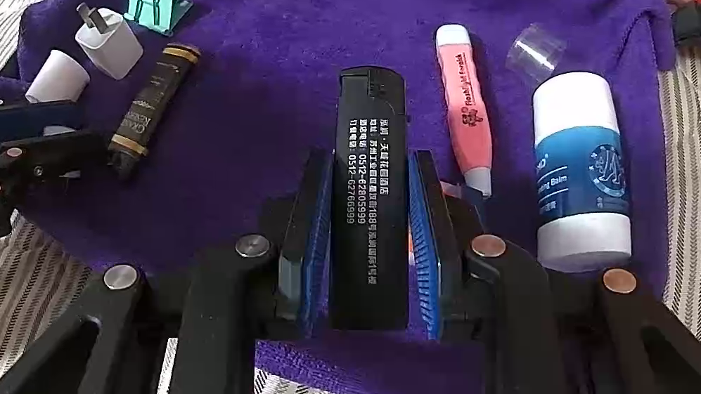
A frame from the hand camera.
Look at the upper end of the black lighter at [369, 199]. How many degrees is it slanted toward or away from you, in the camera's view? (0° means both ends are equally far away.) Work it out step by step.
Ends: upper [372, 66]; lower [366, 330]
Axis, lower to upper (right, down, forward): [0.04, -0.98, 0.21]
Result: Away from me by 13°.

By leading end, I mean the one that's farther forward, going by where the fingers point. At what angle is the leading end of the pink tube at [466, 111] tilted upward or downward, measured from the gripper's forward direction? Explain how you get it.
Ends: upper [449, 24]; lower [482, 198]
Axis, lower to upper (right, down, forward): [-0.02, -0.94, 0.34]
Fingers: [0.04, -0.56, 0.83]
Result: Upward by 36°.

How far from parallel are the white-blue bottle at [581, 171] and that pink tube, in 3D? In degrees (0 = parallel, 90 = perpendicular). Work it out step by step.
Ends: lower [583, 271]; upper [572, 72]
Axis, upper to lower (right, down, forward): [-0.19, 0.93, -0.30]
Other ends: upper [449, 24]; lower [482, 198]
Other axis, lower to upper: [-0.02, -0.94, 0.34]
Result: 12°.

